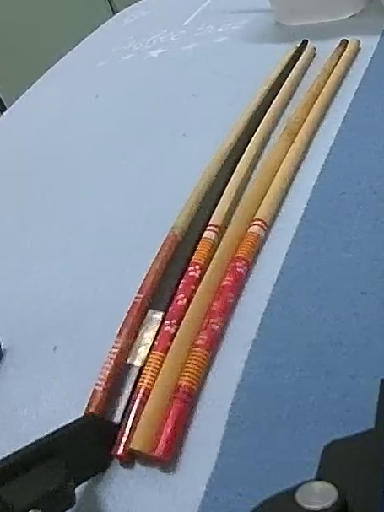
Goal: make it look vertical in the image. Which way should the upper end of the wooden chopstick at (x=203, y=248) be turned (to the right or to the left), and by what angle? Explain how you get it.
Ends: upper (x=314, y=47); lower (x=118, y=460)
Result: Turn it 25° to the left
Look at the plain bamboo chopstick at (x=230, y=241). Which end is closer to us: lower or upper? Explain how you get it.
Ends: lower (x=137, y=453); upper (x=346, y=39)
Axis, upper to lower (right, down, forward): [-0.41, 0.74, -0.53]
Result: The lower end
